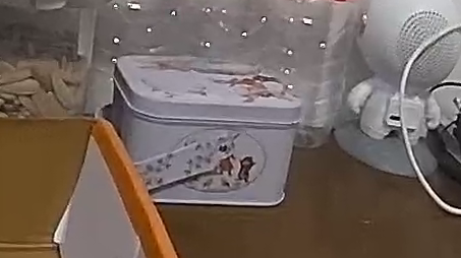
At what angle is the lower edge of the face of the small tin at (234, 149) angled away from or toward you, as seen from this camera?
24 degrees away
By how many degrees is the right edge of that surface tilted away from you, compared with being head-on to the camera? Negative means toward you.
21
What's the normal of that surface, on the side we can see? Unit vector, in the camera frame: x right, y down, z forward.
x=0.34, y=0.36, z=-0.87
